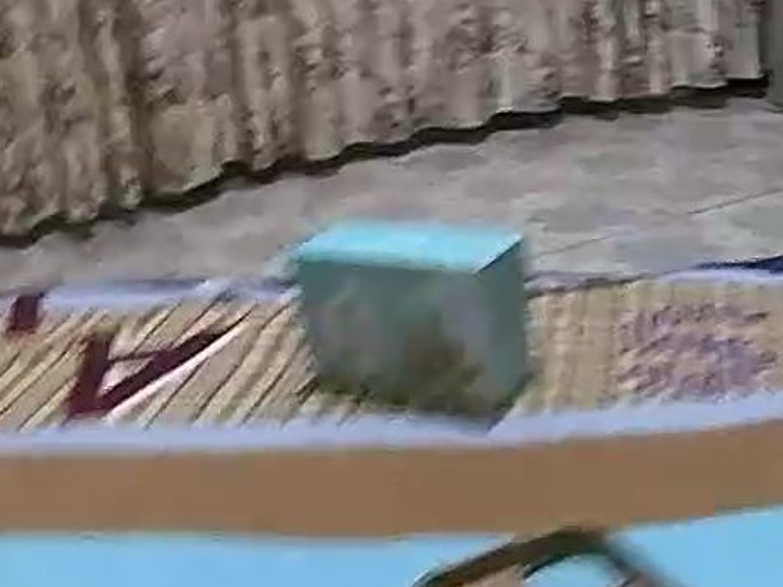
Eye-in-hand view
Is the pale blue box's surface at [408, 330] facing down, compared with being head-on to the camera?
Yep.
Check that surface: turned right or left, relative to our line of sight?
Left.
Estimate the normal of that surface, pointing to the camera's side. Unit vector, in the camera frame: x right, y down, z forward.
[-0.53, 0.31, -0.79]
